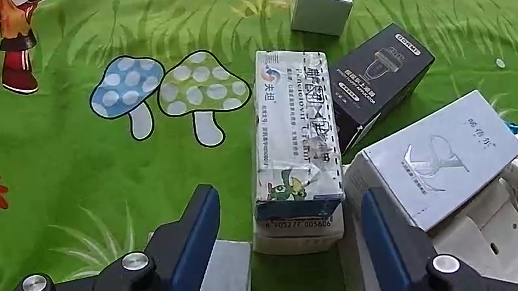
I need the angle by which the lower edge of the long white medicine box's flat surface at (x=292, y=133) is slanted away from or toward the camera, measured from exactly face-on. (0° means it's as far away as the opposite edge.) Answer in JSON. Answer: {"direction": "toward", "degrees": 29}
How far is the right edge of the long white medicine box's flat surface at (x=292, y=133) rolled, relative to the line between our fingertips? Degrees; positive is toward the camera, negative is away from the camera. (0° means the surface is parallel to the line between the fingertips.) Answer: -4
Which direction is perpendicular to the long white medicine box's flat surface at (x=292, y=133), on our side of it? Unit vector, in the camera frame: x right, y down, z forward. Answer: (0.02, -0.45, -0.89)
